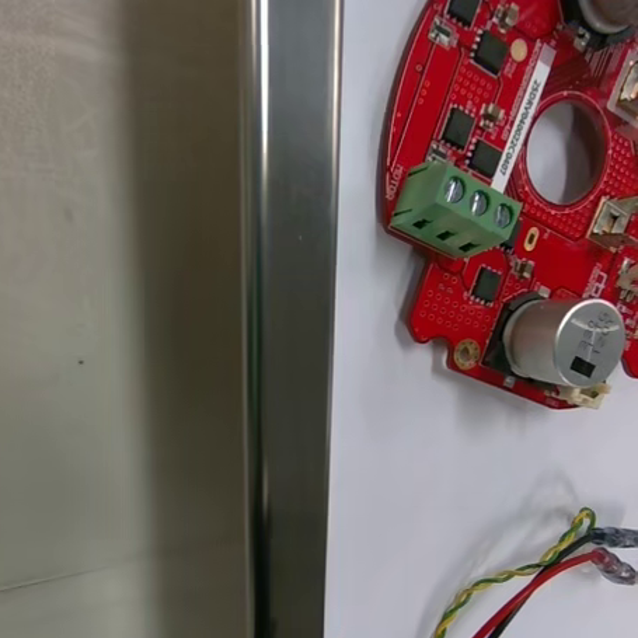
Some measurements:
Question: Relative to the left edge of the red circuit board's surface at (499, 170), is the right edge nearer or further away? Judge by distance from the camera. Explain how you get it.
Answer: Normal (right, down, forward): (0.39, 0.07, -0.92)
Result: Further away

